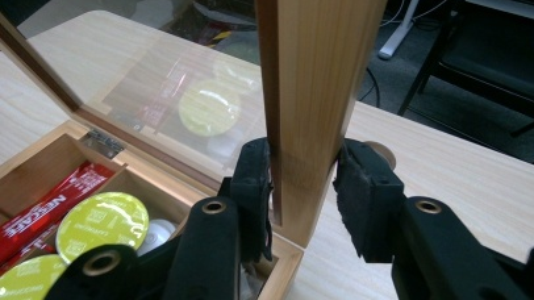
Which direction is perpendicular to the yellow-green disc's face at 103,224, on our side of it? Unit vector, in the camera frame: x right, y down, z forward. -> [0.19, -0.60, -0.78]
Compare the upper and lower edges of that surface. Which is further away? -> Upper
